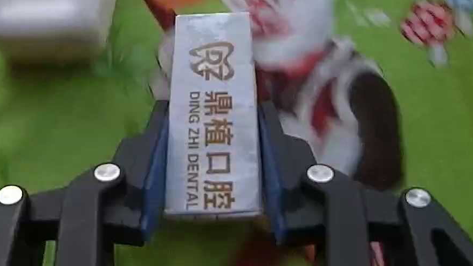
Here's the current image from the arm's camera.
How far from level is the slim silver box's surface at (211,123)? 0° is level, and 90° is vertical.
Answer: 4 degrees
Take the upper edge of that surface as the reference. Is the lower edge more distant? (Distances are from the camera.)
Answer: Nope
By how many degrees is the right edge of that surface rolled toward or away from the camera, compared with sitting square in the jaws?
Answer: 5 degrees toward the camera
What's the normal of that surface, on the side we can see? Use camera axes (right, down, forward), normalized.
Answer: (-0.03, -0.32, -0.95)
